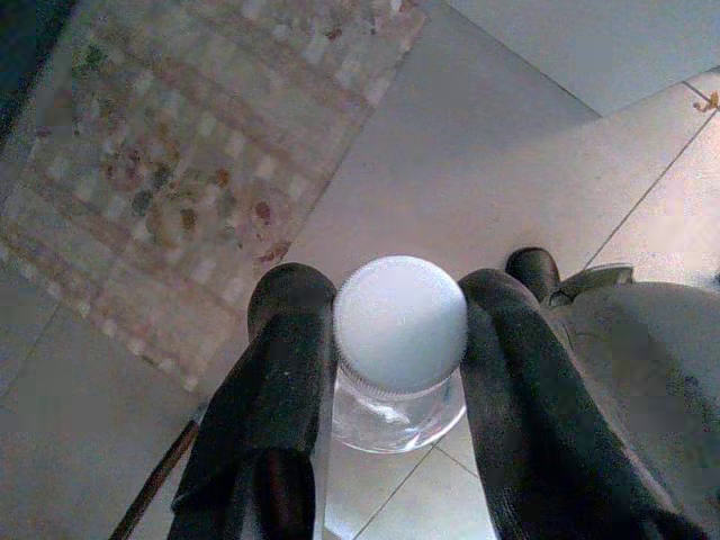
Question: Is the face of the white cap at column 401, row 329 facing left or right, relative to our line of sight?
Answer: right

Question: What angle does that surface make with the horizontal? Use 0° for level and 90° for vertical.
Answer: 26 degrees

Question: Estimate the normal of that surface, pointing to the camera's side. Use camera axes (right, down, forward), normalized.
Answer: (0.08, -0.25, -0.97)

